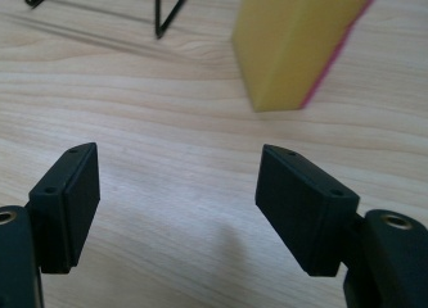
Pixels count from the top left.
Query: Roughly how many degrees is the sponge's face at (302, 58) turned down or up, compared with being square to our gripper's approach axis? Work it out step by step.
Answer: Normal (right, down, forward): x=0.11, y=0.82, z=-0.56
Fingers: x=-0.20, y=-0.29, z=0.93
Result: down by 38 degrees
